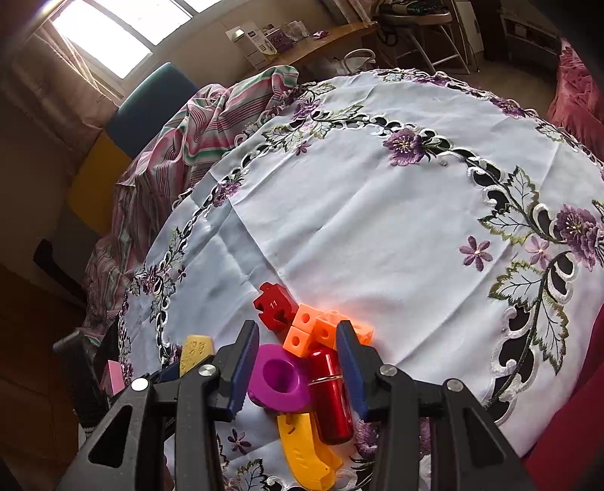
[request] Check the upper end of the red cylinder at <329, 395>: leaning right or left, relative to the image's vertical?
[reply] left
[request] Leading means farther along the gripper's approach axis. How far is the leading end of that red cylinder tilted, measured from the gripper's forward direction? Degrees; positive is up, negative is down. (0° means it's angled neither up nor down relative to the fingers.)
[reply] 40
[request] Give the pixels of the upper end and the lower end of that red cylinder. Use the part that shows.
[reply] <320, 345> and <337, 444>
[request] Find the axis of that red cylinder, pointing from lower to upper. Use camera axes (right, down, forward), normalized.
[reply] [-0.15, -0.76, 0.63]
